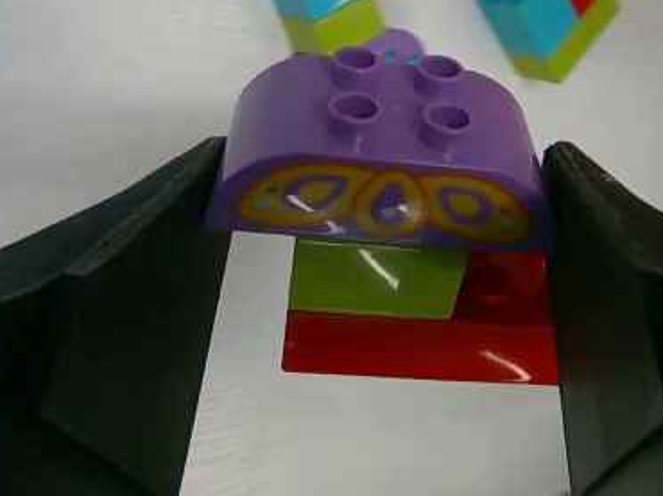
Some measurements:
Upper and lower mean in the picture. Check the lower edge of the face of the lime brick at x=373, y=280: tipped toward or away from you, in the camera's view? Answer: Away.
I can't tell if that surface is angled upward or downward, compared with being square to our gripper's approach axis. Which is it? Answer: Up.
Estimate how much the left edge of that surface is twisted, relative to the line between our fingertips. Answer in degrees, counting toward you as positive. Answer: 2
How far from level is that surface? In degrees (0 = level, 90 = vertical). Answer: 37 degrees.
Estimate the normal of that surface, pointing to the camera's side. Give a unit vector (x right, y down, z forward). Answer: (-0.06, 0.63, -0.78)
